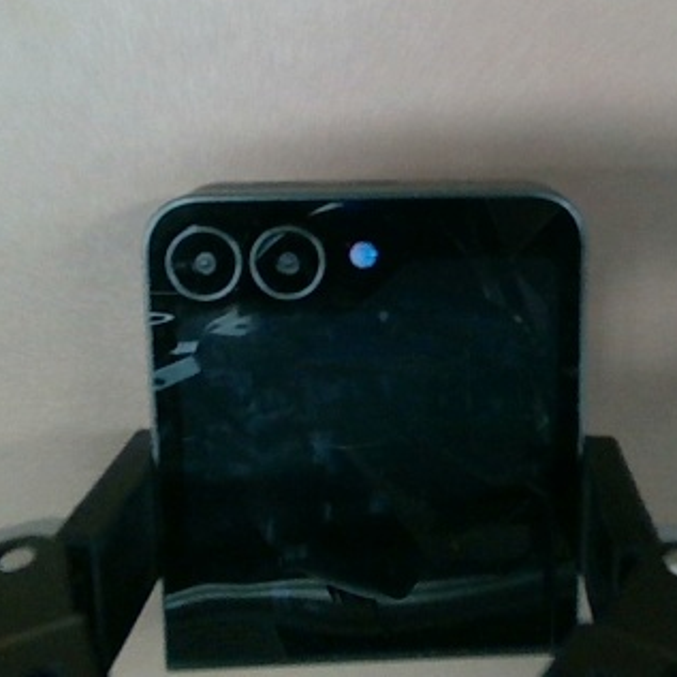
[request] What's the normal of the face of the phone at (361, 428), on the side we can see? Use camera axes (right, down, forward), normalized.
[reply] x=-0.05, y=0.26, z=-0.96
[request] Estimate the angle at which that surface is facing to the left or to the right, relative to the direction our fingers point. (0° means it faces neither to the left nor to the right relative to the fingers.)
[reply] right by 3°
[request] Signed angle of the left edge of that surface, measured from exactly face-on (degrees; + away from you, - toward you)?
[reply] 1
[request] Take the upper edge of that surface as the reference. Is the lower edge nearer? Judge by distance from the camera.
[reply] nope
